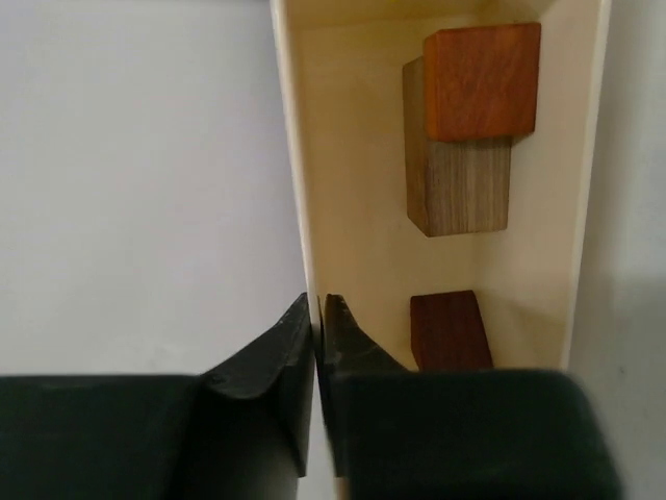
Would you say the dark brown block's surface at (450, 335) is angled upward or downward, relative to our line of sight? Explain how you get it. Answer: Normal (right, down, forward): [-0.30, -0.56, -0.77]
Result: up
